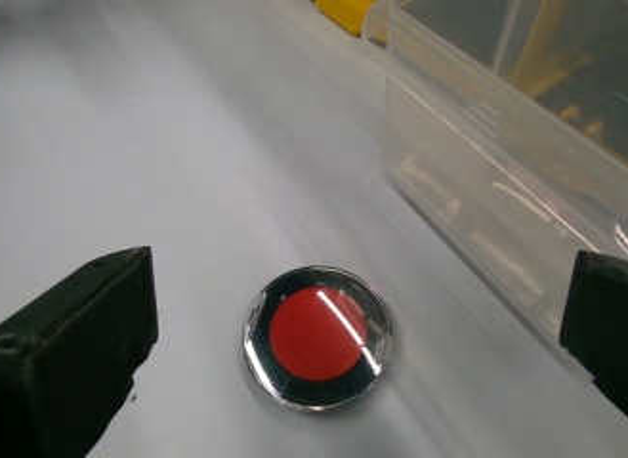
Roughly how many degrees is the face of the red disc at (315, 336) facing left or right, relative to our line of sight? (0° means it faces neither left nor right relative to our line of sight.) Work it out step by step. Normal (right, down, forward): (-0.05, -0.55, -0.83)
Result: 3 deg left.
